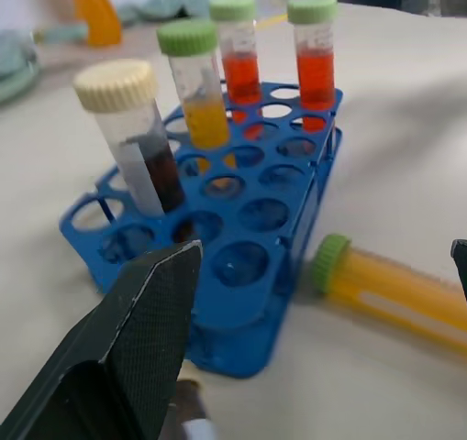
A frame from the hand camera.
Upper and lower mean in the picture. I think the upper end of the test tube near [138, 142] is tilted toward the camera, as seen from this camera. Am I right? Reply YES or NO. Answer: YES
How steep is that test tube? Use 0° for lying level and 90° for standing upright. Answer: 88 deg
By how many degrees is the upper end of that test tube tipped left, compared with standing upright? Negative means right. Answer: 1
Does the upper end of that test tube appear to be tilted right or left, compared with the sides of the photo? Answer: left
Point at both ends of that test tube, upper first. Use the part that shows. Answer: [106, 61] and [167, 213]
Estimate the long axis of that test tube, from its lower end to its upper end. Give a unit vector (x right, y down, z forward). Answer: x=-0.16, y=-0.71, z=-0.69
